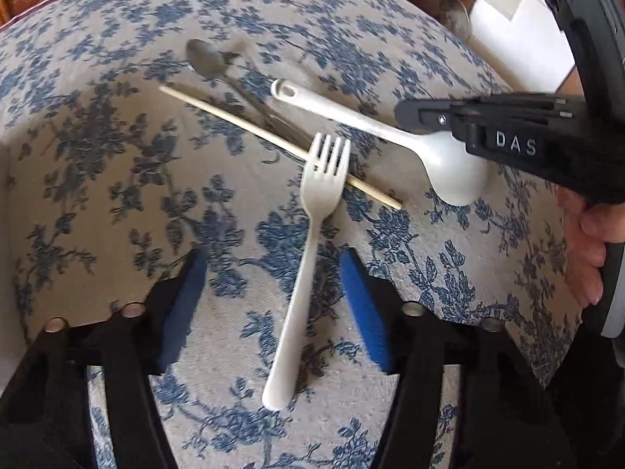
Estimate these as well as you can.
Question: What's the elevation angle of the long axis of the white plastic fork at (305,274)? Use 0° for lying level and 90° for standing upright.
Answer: 1°

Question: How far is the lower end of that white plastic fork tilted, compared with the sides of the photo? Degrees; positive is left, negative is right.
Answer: 11

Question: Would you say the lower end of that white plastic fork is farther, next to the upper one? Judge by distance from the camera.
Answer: no

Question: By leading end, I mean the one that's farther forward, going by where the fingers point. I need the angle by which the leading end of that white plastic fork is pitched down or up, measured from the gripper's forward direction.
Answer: up by 43°

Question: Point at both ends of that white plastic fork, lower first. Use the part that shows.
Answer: (274,410) and (329,134)

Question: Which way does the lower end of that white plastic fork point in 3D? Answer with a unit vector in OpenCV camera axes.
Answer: x=-0.16, y=0.91, z=-0.39

